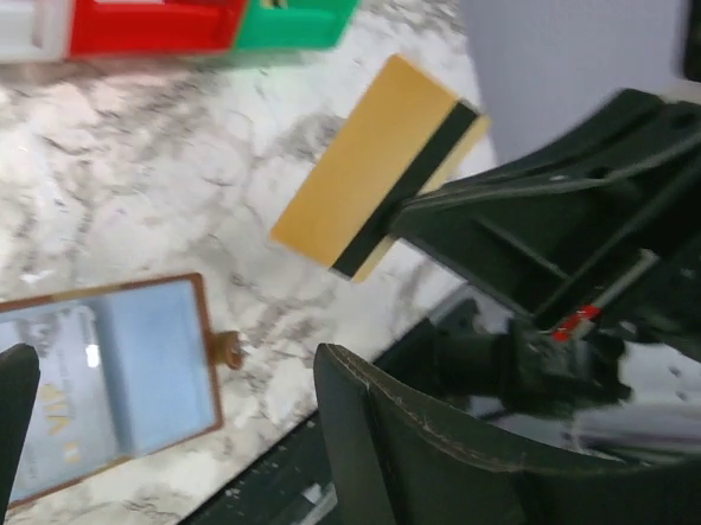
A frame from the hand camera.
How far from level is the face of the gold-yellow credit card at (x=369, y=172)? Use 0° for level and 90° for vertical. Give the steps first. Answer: Normal (right, down, forward): (0.31, 0.43, -0.85)
Up: (0.81, -0.10, -0.58)
Result: 45°.
